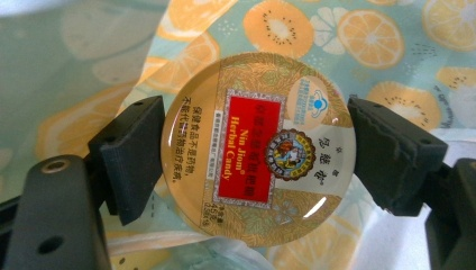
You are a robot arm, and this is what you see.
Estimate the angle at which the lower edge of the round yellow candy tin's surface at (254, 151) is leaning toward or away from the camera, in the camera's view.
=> Away by 4 degrees.
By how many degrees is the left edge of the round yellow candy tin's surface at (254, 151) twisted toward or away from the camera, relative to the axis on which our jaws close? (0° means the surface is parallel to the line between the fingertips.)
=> 0 degrees.
